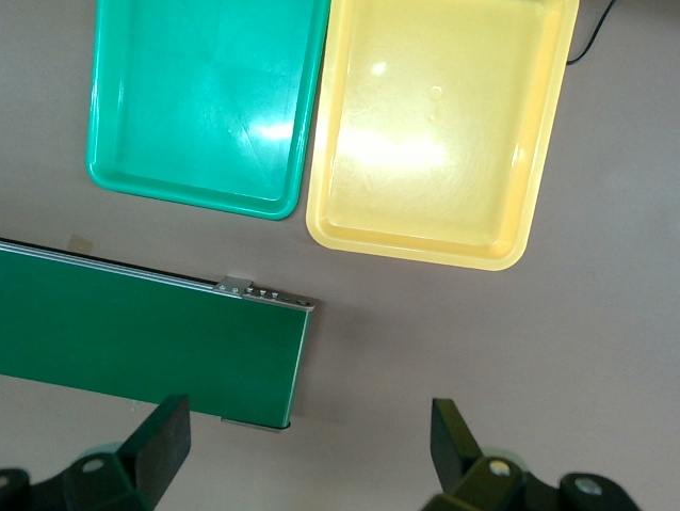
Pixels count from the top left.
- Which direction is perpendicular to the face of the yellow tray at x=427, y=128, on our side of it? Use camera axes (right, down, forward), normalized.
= x=-0.02, y=0.17, z=-0.98
